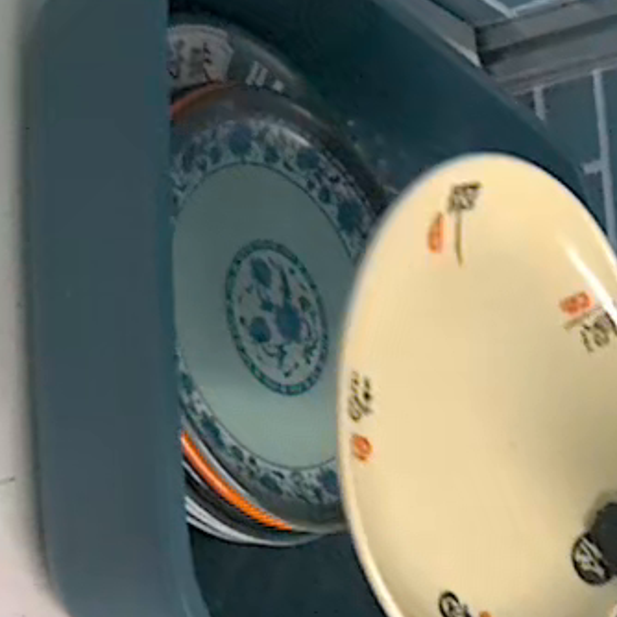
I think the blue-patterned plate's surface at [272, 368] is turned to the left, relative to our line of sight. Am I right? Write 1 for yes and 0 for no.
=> 0
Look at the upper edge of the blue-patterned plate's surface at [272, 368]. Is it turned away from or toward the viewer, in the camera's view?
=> away
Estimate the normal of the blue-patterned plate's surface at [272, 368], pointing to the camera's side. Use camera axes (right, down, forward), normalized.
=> (0.80, -0.22, -0.56)
